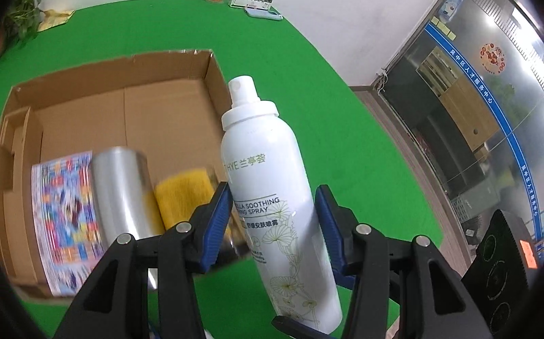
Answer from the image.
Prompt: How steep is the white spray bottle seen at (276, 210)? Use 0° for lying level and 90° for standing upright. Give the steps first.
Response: Ends: upper (239, 76); lower (317, 337)
Axis, lower to upper (right, down, forward): (-0.27, -0.96, -0.04)
Up: (0.36, -0.42, -0.83)
Result: 20 degrees

